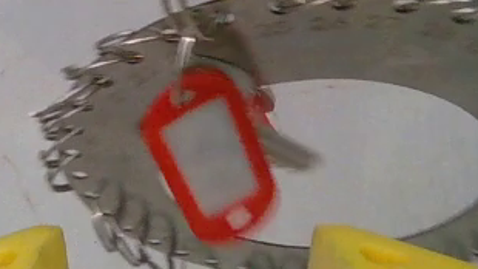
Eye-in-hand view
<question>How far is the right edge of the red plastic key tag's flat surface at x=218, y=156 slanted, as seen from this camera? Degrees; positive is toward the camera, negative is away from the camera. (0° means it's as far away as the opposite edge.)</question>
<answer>-5</answer>
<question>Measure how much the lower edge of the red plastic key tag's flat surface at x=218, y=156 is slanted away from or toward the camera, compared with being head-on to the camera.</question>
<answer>31° away</answer>
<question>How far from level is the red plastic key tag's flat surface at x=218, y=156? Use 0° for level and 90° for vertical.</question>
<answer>64°</answer>
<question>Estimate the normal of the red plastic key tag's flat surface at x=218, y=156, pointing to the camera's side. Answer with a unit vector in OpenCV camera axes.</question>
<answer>[0.10, 0.48, -0.87]</answer>
